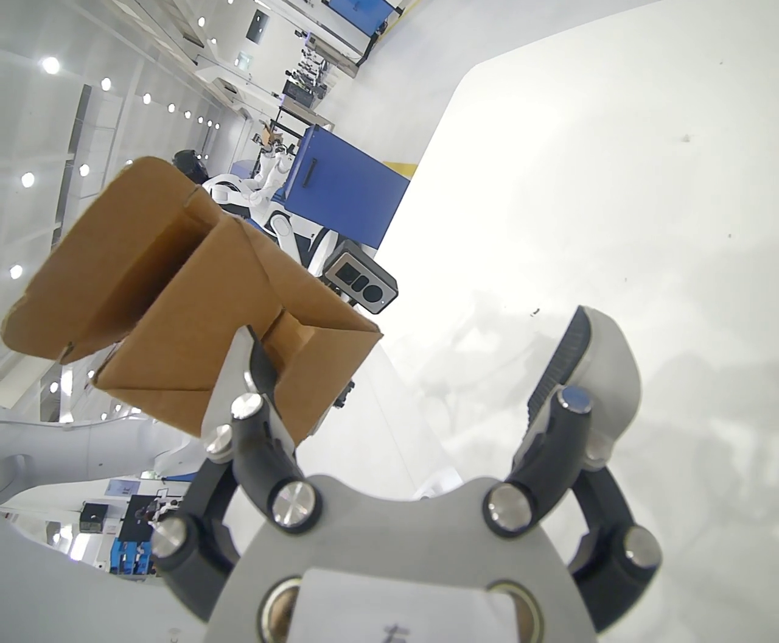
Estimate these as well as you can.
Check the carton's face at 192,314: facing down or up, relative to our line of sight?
Down.
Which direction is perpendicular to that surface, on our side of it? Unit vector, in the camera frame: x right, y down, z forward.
[0.49, 0.27, -0.83]
